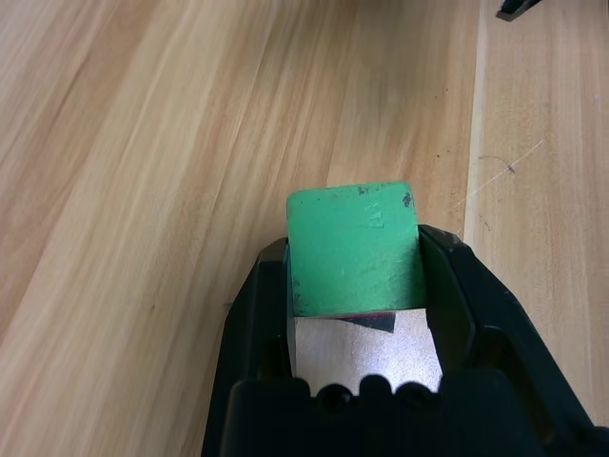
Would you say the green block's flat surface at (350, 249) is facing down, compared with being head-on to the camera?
no
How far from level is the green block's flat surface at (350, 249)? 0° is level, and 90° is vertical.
11°
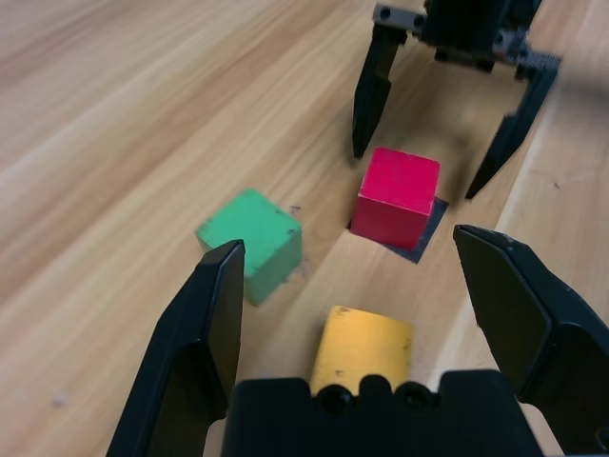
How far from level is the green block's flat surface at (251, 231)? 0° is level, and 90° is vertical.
1°
